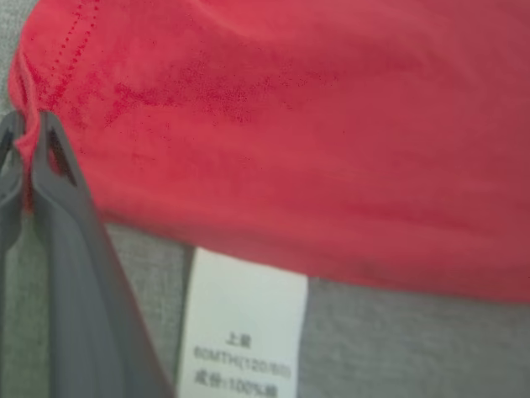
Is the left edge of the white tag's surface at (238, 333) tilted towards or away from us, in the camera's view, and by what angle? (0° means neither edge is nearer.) 31° towards us.
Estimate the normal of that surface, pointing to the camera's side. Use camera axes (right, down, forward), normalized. x=0.55, y=-0.28, z=-0.78
